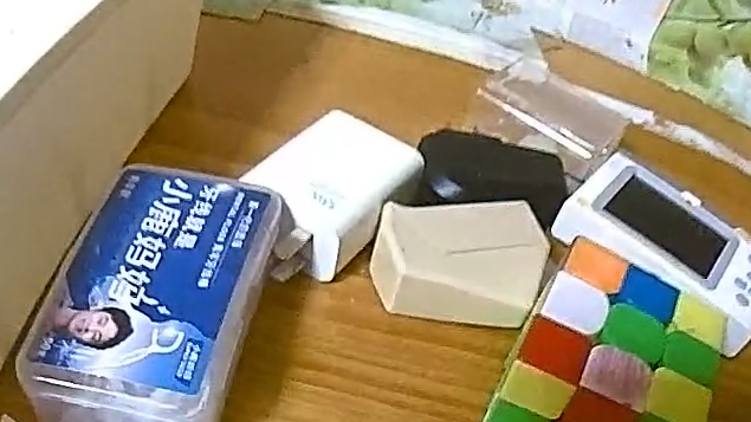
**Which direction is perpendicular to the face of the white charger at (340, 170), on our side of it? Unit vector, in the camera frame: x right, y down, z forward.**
[0.17, -0.71, -0.68]

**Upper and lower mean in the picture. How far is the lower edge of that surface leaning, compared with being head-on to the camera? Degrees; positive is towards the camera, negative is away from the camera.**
49

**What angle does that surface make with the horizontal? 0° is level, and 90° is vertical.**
0°

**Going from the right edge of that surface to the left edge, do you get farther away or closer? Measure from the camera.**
Closer

